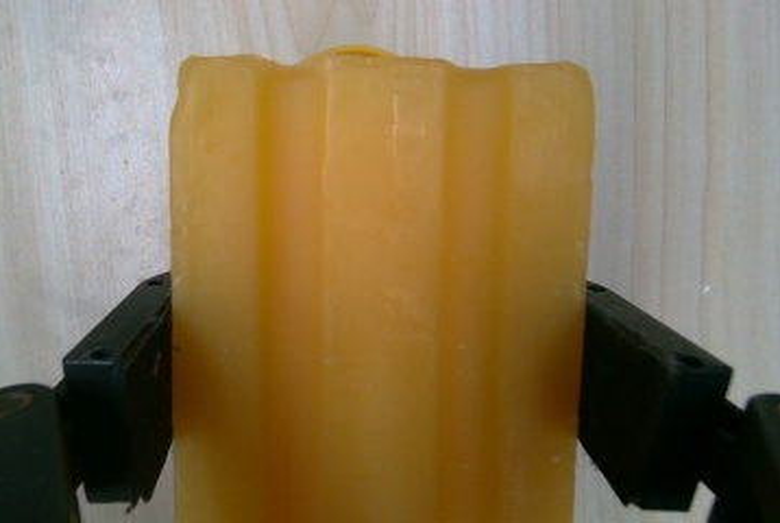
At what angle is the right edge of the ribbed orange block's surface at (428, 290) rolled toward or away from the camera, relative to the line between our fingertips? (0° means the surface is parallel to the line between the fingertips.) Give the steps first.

Normal (right, down, forward): [0.25, 0.09, -0.97]
Line between the fingertips: [0.99, 0.01, 0.15]
Result: 5 degrees away from the camera

